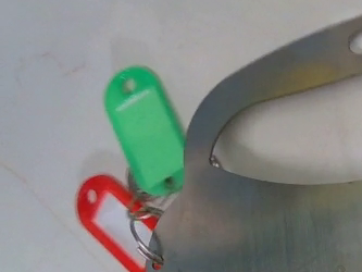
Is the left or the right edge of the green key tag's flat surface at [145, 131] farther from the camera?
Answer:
Left.
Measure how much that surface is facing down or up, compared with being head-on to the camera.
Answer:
11 deg up.
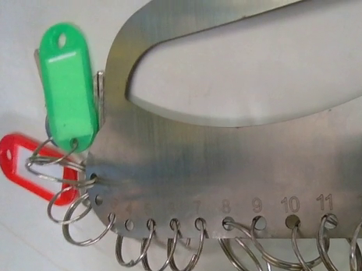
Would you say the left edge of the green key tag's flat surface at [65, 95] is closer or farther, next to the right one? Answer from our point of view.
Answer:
Farther.
